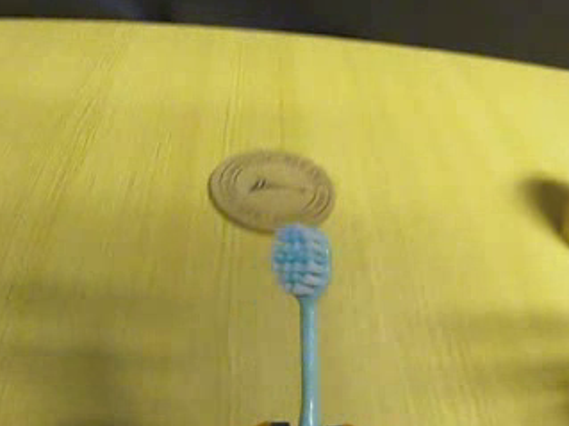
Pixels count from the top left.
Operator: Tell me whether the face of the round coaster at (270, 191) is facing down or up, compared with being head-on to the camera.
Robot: Up
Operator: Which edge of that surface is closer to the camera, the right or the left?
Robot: The left edge
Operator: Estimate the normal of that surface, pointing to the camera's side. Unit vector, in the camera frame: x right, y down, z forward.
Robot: (0.14, -0.69, -0.70)
